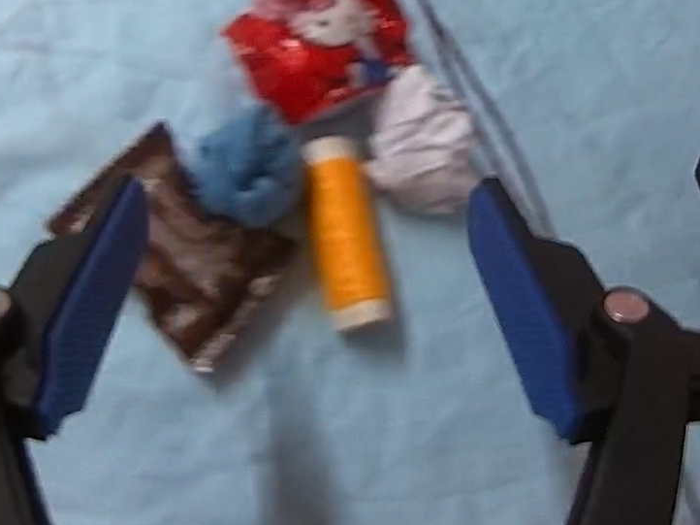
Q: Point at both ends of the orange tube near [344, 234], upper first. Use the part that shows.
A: [327, 138] and [361, 330]
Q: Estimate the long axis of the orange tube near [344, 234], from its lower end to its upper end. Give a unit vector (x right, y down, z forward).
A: x=-0.17, y=-0.97, z=0.17
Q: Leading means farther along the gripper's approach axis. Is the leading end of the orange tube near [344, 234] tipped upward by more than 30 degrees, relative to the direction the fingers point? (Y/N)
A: Y
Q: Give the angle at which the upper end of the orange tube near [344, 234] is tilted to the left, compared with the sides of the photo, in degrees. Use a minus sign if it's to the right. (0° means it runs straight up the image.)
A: 10
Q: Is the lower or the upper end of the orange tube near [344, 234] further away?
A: upper
